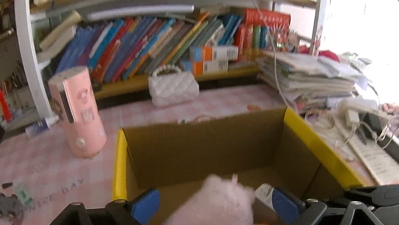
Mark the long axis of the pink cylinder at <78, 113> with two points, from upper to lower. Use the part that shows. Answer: <67, 69> and <94, 156>
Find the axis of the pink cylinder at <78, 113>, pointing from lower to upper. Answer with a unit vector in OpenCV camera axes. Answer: x=0.01, y=-0.87, z=-0.49
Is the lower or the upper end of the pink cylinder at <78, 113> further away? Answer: The lower end
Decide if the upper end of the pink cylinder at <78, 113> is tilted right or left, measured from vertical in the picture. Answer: Left
